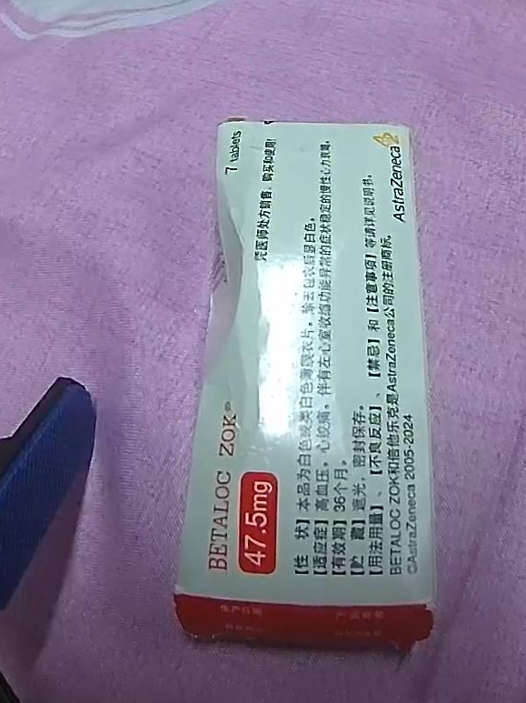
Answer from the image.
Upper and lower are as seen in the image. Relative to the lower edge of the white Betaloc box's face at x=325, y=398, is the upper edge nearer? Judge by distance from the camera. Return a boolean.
false
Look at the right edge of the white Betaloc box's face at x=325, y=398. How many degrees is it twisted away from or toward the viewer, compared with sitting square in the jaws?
toward by 1°
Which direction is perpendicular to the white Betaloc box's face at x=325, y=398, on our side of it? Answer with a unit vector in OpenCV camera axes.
[-0.11, -0.32, -0.94]
